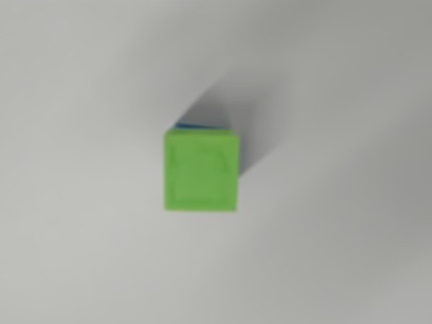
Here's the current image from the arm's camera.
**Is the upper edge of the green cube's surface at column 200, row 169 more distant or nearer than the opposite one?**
nearer

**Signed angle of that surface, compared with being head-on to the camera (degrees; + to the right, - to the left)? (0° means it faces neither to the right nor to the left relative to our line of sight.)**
1

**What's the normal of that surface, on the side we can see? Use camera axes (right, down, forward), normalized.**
[0.04, 0.13, -0.99]

